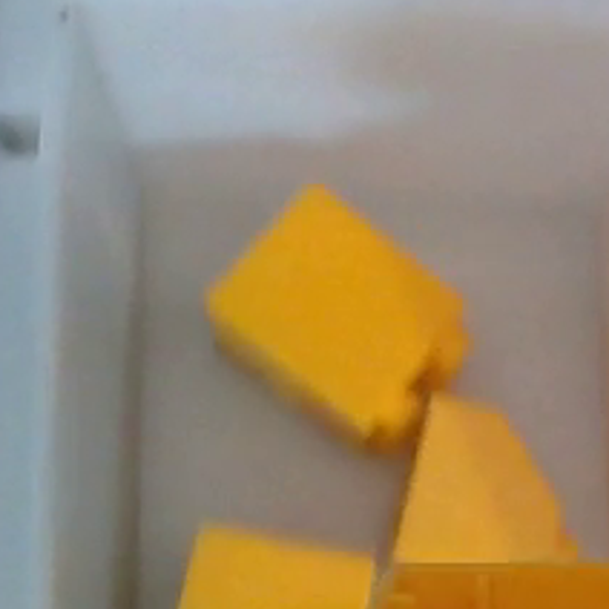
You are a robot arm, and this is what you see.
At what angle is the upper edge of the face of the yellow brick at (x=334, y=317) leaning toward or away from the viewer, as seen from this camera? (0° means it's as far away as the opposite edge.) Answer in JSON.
{"direction": "away", "degrees": 16}
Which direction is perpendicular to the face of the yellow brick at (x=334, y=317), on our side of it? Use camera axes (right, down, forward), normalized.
[0.00, -0.28, -0.96]
